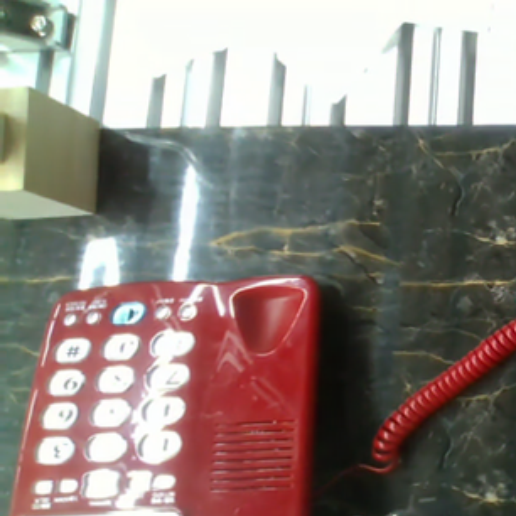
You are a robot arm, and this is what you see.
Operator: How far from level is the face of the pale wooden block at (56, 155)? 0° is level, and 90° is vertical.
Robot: 88°
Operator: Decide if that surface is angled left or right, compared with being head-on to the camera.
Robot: right
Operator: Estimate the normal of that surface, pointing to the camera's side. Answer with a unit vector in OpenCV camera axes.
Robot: (0.91, -0.03, -0.42)
